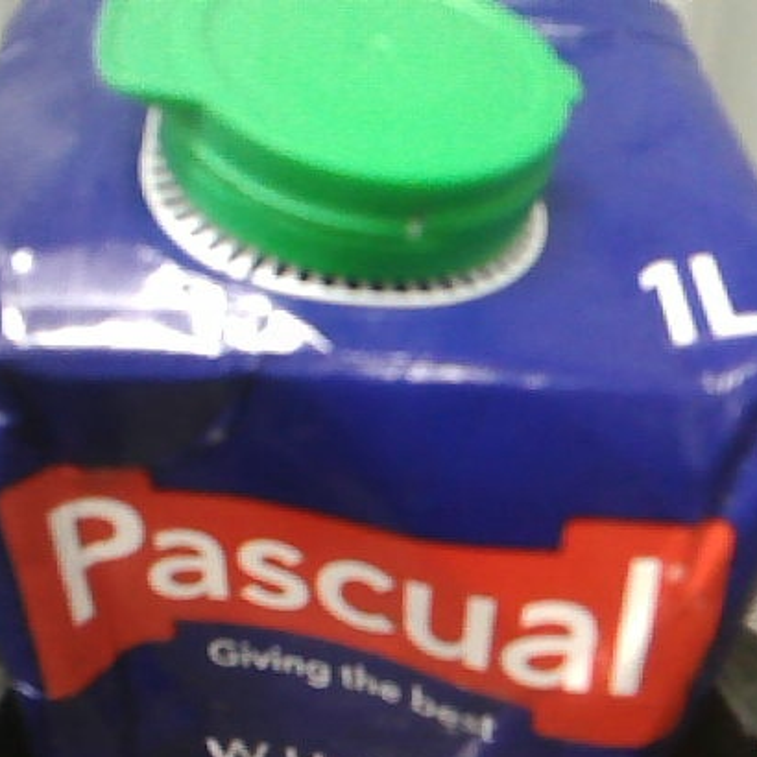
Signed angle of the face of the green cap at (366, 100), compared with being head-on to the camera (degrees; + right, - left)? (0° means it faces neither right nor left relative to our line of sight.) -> 7
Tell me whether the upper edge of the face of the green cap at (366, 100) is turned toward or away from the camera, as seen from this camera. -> away
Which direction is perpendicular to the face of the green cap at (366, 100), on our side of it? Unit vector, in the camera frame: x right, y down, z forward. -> x=0.09, y=-0.62, z=-0.78
